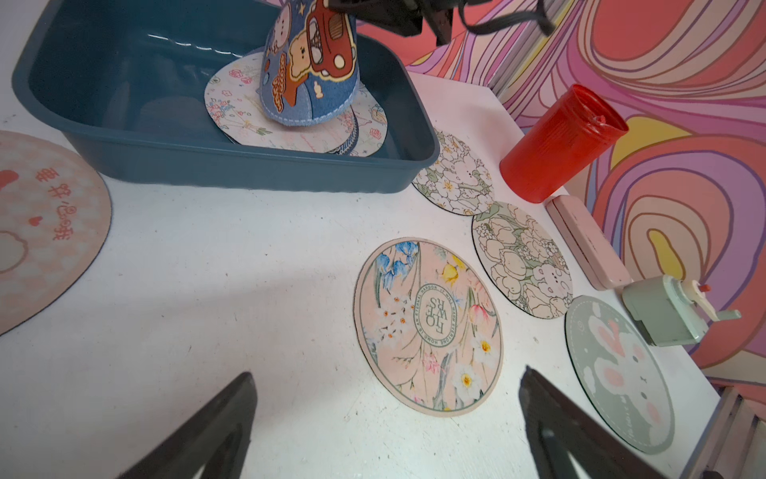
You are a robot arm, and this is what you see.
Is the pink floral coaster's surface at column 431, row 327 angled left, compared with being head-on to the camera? no
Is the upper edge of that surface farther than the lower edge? yes
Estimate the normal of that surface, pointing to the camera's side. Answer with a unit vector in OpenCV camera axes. [0.37, -0.51, -0.78]
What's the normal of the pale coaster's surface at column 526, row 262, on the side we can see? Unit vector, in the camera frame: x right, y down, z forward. [0.37, -0.51, -0.78]
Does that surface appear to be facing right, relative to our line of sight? yes
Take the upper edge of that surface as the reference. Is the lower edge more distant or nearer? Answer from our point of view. nearer
